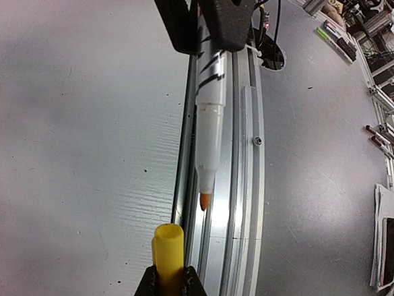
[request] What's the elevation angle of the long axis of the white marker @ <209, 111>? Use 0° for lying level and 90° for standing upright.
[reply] 24 deg.
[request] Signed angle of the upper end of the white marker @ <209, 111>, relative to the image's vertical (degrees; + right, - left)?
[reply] 1
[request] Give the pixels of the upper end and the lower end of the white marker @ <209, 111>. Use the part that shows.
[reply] <209, 11> and <206, 210>
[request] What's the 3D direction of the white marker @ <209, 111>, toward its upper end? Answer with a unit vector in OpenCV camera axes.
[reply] x=0.03, y=-0.99, z=-0.12
